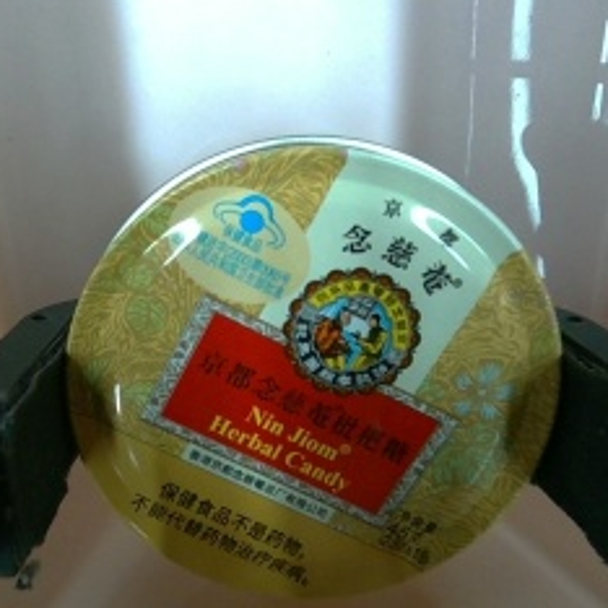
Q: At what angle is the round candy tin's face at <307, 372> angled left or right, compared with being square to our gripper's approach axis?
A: Left by 2 deg
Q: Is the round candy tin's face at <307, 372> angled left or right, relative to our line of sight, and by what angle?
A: Right by 5 deg
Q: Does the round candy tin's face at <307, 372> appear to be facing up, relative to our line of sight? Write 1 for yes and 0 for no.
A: 0
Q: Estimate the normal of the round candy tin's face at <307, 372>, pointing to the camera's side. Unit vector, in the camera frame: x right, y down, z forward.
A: (0.07, 0.27, -0.96)
